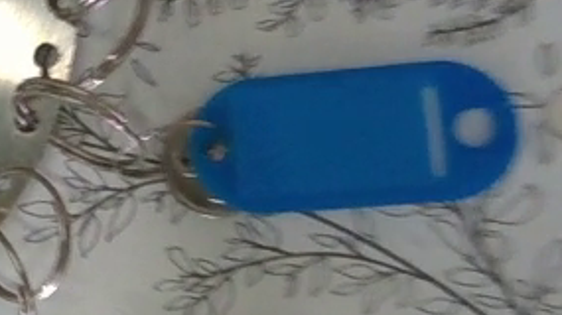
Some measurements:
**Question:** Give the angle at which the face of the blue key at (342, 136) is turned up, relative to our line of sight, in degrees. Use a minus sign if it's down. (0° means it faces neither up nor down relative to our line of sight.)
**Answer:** 4

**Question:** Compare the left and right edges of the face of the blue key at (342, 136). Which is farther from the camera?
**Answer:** Right.

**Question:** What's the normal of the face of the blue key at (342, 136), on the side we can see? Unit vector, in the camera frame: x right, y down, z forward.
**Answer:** (0.21, -0.04, -0.98)

